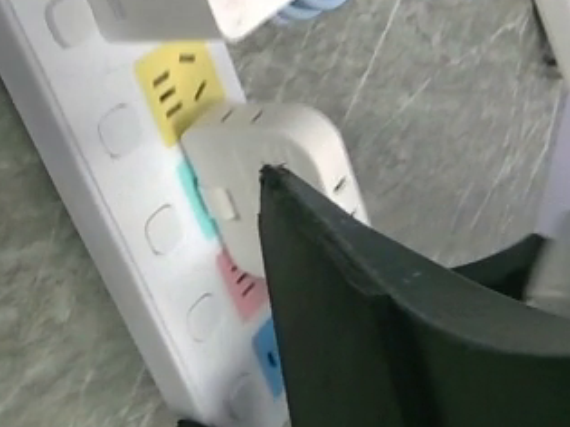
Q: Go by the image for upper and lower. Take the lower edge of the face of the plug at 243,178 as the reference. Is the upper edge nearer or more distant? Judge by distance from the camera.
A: Nearer.
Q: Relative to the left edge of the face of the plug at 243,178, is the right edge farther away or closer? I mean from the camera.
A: Closer.
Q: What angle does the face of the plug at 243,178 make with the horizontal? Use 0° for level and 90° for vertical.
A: 83 degrees.
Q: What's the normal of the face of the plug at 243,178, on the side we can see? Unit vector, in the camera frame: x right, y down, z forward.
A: (-0.49, 0.56, -0.66)
